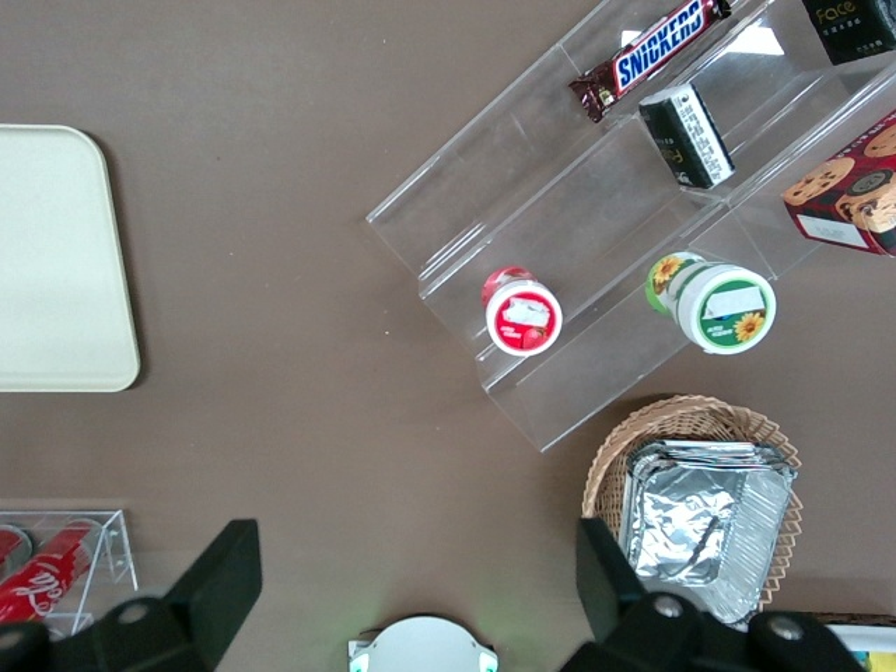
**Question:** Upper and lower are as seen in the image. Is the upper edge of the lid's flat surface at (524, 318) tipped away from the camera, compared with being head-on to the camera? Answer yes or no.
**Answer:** No.

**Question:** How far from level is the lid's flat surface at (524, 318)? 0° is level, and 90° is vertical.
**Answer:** 1 degree.

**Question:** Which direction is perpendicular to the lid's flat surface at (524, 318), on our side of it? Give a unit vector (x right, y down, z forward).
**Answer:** x=0.04, y=0.28, z=-0.96

